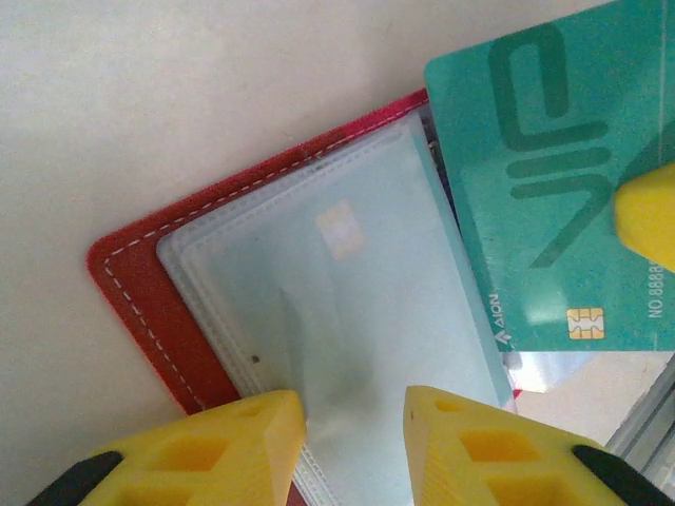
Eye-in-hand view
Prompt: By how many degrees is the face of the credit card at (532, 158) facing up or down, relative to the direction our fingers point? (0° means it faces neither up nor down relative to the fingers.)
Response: down by 8 degrees

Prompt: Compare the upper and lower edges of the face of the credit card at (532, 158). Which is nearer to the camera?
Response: upper

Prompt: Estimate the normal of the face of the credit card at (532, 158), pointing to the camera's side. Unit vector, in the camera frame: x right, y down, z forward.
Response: x=-0.41, y=0.51, z=-0.76

